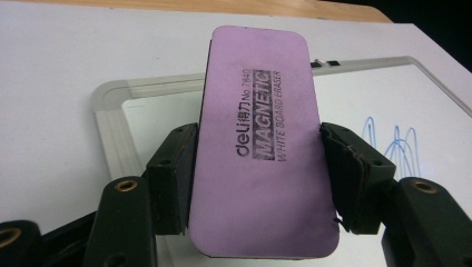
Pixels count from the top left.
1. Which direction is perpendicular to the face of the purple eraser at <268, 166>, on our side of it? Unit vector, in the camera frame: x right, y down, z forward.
[0.13, -0.39, -0.91]
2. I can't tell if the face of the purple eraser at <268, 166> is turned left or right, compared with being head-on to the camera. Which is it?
right
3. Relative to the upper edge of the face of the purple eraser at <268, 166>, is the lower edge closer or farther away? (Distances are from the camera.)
closer
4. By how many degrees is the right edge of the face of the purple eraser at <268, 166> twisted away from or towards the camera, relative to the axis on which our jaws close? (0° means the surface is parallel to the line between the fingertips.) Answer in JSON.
{"direction": "away", "degrees": 7}
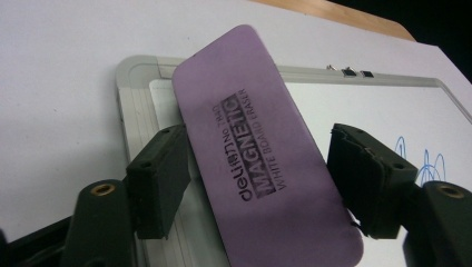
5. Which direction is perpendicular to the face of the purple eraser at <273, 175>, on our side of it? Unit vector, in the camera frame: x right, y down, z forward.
[-0.35, -0.18, -0.92]
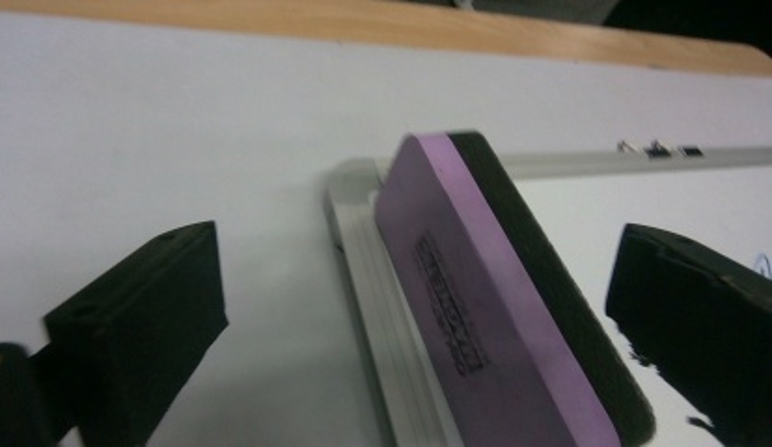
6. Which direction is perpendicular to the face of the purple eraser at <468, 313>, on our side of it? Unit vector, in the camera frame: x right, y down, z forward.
[-0.88, 0.11, -0.46]
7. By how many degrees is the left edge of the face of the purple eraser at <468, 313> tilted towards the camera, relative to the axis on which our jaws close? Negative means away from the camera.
-63
